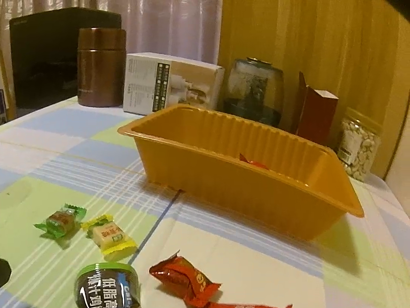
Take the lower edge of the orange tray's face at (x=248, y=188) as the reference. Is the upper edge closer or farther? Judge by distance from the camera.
closer

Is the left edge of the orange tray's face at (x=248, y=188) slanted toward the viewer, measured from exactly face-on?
no

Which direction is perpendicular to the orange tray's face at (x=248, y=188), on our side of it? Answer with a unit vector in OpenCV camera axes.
x=-0.31, y=0.54, z=-0.78

